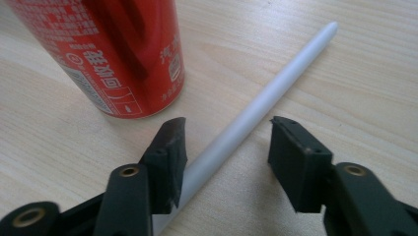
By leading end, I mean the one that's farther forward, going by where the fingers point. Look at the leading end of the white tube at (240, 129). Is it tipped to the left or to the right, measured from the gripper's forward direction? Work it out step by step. Ends: upper (335, 22); lower (150, 230)
Axis, lower to upper (right, down, forward): x=0.66, y=-0.67, z=0.33
Fingers: x=-0.01, y=-0.31, z=0.95
Result: right
